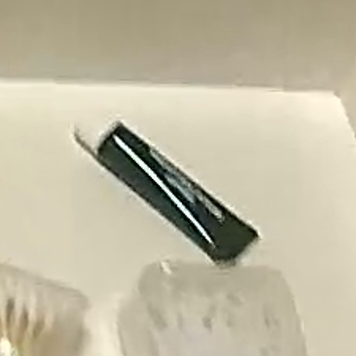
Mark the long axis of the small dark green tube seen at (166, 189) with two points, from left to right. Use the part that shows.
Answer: (86, 122) and (246, 256)
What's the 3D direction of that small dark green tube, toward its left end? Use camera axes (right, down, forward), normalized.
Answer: (-0.76, -0.63, 0.14)
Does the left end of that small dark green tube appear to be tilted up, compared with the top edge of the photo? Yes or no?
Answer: Yes.
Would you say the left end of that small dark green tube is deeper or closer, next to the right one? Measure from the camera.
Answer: Deeper.
